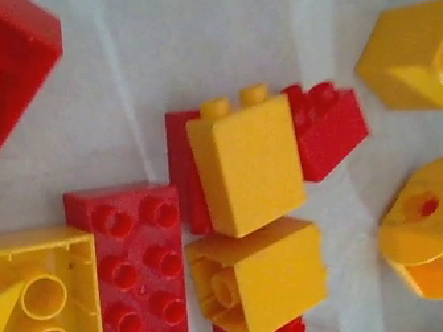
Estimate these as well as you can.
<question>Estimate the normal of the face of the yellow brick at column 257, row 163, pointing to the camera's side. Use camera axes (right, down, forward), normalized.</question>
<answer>x=0.57, y=0.06, z=-0.82</answer>
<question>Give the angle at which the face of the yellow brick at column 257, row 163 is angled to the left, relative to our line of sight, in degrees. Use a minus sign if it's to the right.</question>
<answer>-38</answer>
